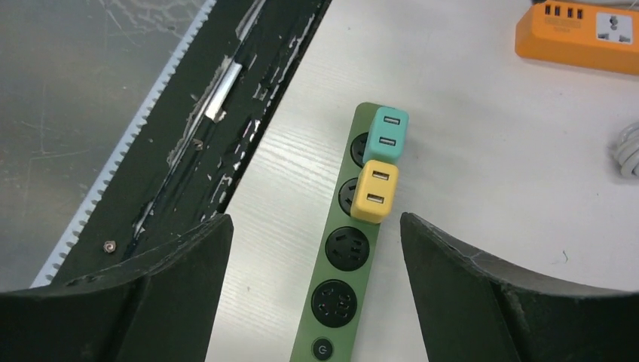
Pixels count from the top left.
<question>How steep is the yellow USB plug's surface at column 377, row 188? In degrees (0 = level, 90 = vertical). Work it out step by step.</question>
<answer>Normal (right, down, forward): (-0.01, -0.25, -0.97)
Up: (-0.02, -0.27, -0.96)
Result: 1°.</answer>
